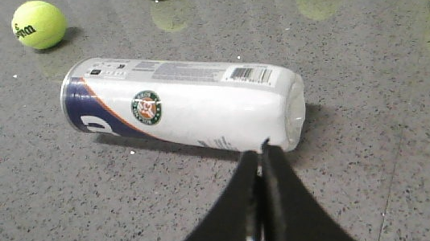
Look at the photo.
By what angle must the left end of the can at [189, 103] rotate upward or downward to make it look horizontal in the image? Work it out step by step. Ends: left [60, 96]; right [305, 110]
Result: turn it down by 3°
